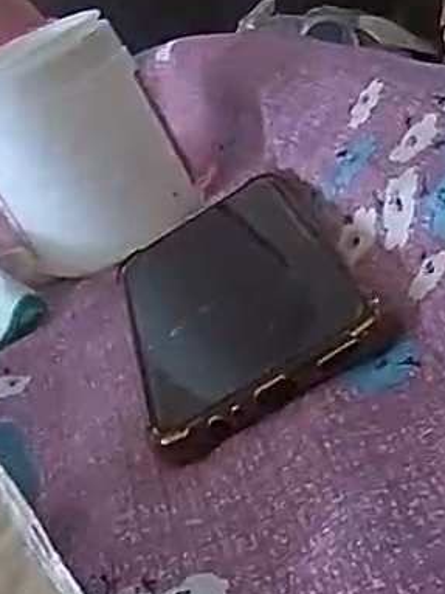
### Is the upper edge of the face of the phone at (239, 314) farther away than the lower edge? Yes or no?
yes

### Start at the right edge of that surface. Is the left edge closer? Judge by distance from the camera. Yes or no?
no

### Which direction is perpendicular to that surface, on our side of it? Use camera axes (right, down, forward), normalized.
x=-0.54, y=-0.75, z=-0.39

